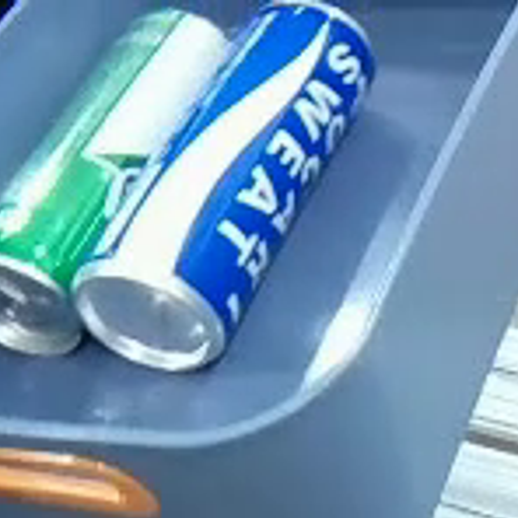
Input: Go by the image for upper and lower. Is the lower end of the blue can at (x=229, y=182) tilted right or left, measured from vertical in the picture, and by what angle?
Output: 33° left
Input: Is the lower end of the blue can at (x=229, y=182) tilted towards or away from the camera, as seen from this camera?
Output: towards the camera
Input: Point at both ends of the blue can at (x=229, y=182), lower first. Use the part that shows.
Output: (x=124, y=357) and (x=343, y=13)
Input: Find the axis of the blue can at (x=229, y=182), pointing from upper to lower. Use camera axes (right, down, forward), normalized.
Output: [-0.41, 0.75, -0.52]
